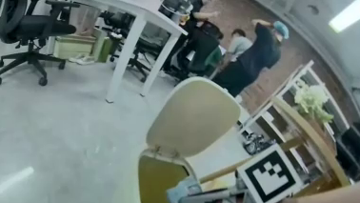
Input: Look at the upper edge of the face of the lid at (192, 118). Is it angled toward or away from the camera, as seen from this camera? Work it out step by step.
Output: Normal (right, down, forward): [0.13, 0.59, -0.80]
Result: Toward.
